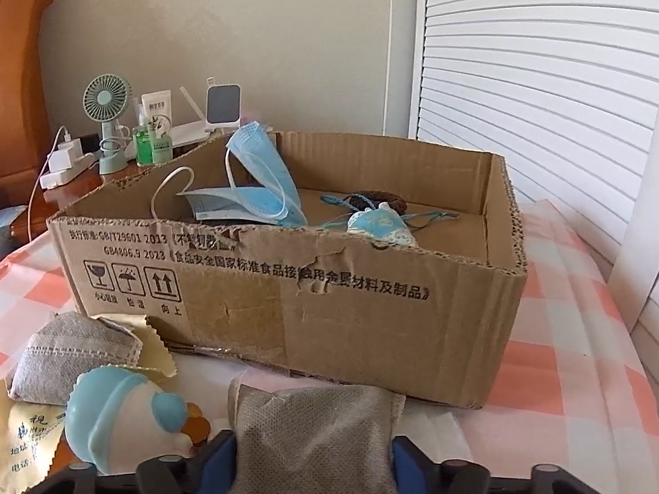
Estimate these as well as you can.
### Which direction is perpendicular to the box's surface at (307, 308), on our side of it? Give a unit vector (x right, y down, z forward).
x=-0.30, y=0.42, z=-0.86

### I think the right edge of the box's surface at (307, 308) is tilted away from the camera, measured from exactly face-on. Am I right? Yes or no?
no

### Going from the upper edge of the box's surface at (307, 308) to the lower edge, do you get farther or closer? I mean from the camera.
farther

